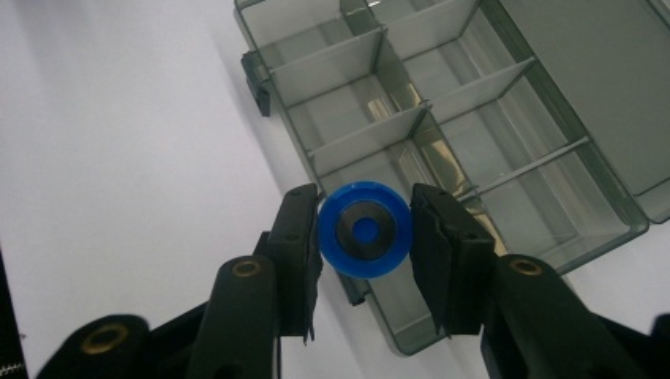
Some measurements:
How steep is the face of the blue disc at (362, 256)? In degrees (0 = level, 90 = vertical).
17°

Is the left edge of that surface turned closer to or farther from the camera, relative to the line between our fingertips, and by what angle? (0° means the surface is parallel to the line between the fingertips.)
Farther from the camera by 1°

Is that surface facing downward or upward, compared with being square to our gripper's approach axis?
Upward

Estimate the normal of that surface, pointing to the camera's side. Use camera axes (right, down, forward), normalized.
x=-0.01, y=0.07, z=-1.00

